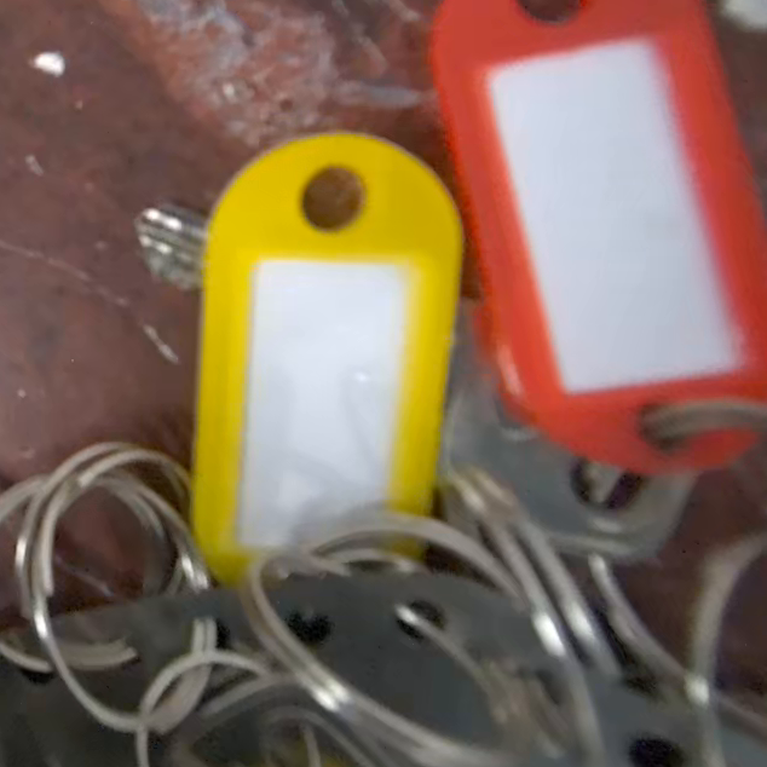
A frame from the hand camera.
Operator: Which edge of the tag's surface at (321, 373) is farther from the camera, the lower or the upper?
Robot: the lower edge
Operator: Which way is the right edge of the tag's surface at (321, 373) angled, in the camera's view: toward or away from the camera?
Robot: away from the camera
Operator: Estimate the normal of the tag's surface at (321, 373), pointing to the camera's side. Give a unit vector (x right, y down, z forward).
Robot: (0.26, 0.16, -0.95)
